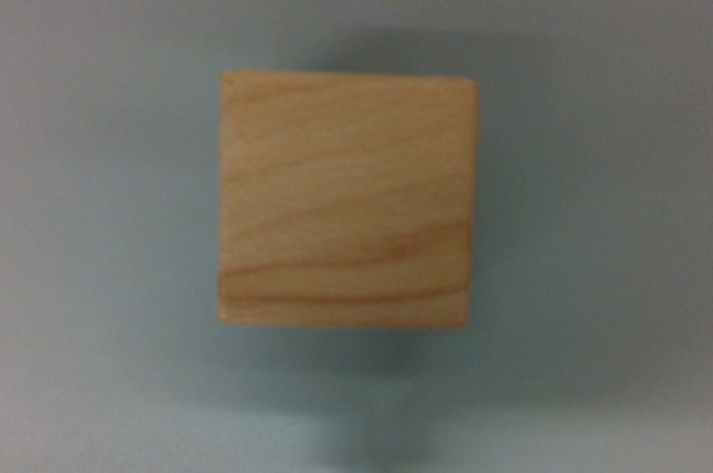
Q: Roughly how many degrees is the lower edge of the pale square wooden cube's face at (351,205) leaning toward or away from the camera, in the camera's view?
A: 2° away from the camera
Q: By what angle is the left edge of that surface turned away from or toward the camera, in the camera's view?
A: 2° toward the camera
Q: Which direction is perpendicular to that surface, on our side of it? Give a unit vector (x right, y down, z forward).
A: x=0.05, y=0.08, z=-1.00
